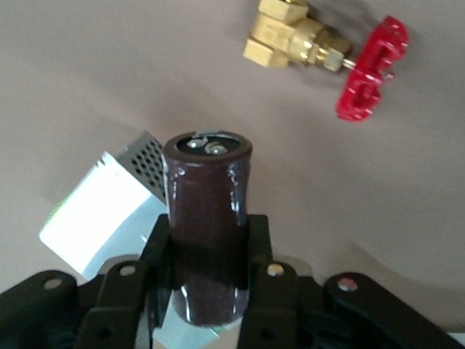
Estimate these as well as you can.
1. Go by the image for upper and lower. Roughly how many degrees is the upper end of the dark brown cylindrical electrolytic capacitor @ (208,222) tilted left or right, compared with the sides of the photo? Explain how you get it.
Ends: upper (206,131); lower (210,325)
Result: left by 1 degree
